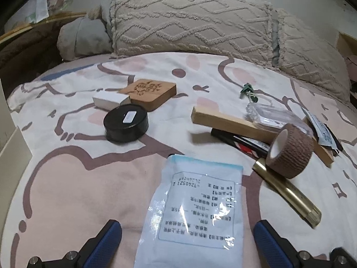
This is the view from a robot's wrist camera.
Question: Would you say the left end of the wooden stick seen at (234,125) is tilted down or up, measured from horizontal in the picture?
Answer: up

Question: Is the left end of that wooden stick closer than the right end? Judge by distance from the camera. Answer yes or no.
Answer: yes

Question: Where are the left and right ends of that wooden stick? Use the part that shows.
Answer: (191,113) and (276,140)

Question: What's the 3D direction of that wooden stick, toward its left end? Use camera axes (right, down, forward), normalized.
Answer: x=-0.97, y=-0.21, z=-0.09

